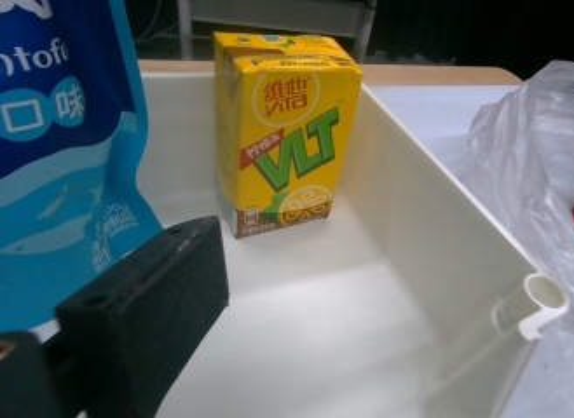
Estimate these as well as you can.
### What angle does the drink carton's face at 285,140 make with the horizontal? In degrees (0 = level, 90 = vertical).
88°

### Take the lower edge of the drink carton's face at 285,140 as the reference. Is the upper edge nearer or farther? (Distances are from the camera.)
nearer

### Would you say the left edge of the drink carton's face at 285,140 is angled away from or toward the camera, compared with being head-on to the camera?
toward

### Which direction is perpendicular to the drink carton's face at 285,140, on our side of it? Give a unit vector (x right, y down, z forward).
[0.37, 0.65, -0.66]

